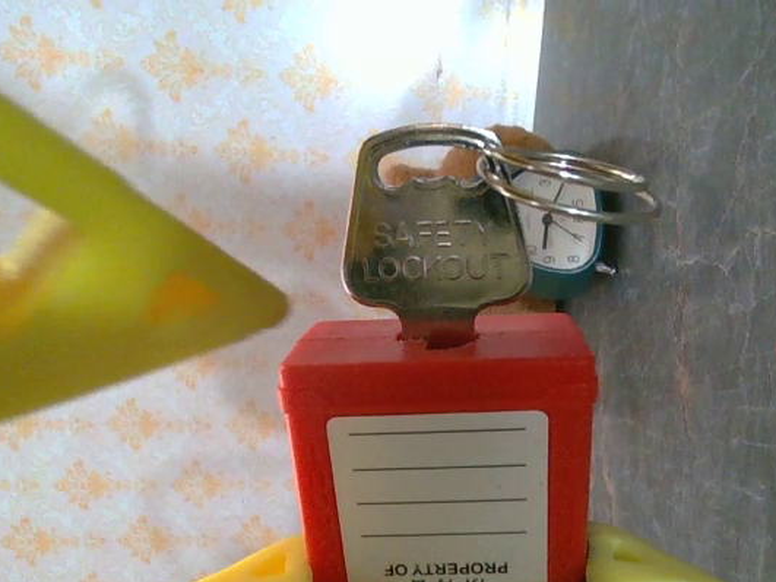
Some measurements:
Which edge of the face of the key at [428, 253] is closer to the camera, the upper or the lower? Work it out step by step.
Normal (right, down, forward): [-0.14, -0.20, -0.97]
Result: lower
